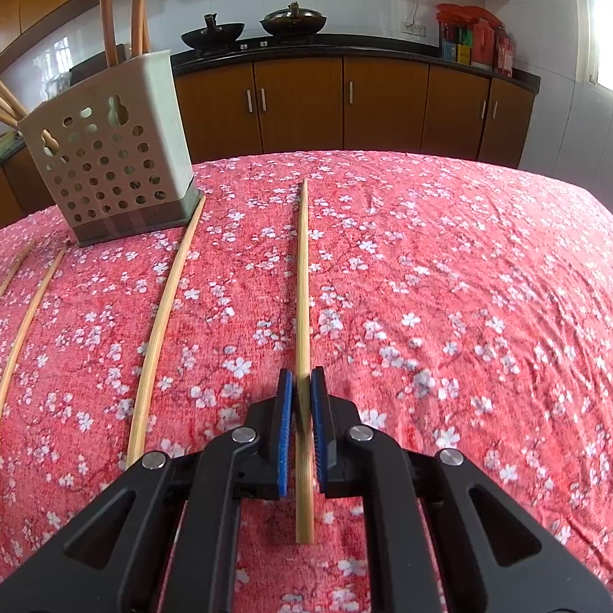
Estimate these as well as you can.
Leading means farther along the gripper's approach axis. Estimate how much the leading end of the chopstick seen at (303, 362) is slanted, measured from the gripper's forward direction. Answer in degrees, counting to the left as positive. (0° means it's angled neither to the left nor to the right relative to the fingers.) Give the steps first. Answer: Ends: upper (302, 179); lower (304, 543)
Axis, lower to upper (right, down, forward): [-0.01, -0.76, 0.65]
Fingers: [-0.02, -0.26, 0.97]
Result: 0
